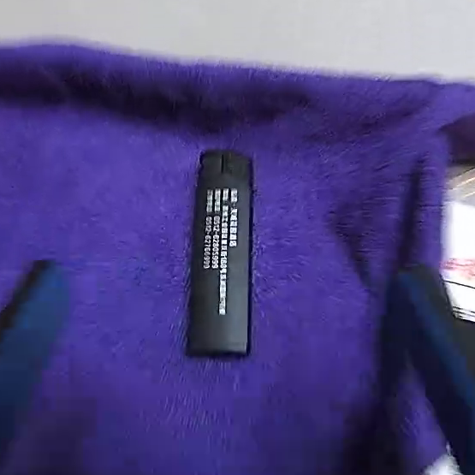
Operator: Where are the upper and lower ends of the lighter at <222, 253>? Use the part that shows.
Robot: <224, 150> and <219, 357>
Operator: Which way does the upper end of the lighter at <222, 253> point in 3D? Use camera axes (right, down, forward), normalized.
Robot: [0.01, -0.91, 0.41]
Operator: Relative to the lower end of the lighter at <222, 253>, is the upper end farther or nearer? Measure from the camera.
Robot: Farther.
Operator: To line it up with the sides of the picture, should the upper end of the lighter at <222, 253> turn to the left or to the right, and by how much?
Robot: Turn it 1 deg left.
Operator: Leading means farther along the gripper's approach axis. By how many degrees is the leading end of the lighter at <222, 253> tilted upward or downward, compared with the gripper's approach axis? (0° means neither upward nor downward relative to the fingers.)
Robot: 40 deg up.
